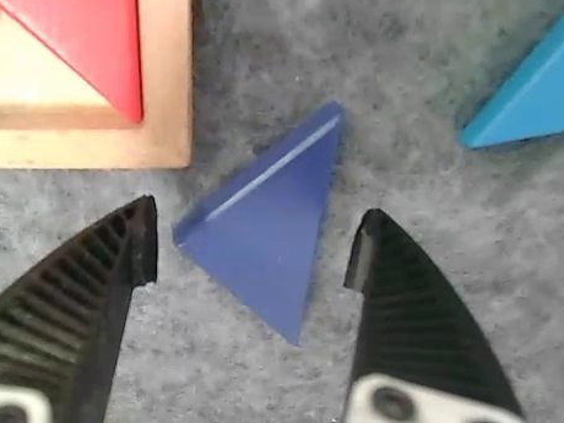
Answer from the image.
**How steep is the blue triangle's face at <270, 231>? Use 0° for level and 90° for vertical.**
5°.

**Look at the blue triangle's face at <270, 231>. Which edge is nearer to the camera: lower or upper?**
Upper.

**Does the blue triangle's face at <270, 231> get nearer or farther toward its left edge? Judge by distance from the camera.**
Nearer.

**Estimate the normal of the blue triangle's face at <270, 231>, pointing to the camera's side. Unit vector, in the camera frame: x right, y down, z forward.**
x=0.16, y=0.60, z=-0.78

